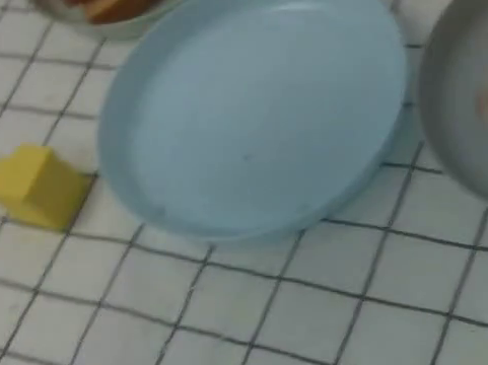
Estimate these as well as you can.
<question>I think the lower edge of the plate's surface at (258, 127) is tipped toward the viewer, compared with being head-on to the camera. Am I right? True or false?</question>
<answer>True.</answer>
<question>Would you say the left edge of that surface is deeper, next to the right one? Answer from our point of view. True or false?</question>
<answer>True.</answer>
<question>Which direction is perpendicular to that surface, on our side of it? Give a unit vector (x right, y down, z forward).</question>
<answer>(-0.41, -0.56, -0.72)</answer>
